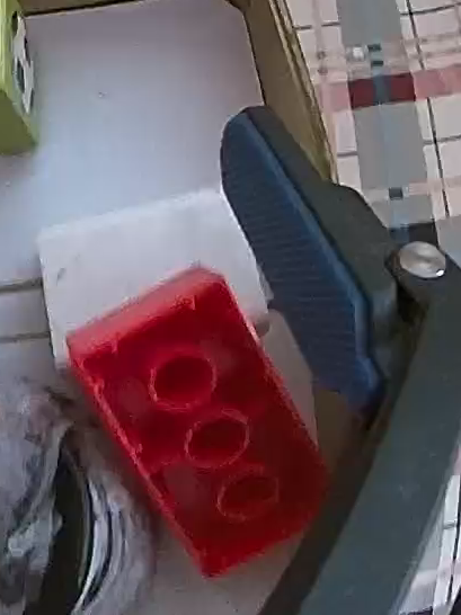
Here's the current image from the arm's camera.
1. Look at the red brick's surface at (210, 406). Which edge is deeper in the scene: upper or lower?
lower
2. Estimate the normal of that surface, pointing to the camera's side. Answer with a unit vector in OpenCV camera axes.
x=0.22, y=0.26, z=-0.94
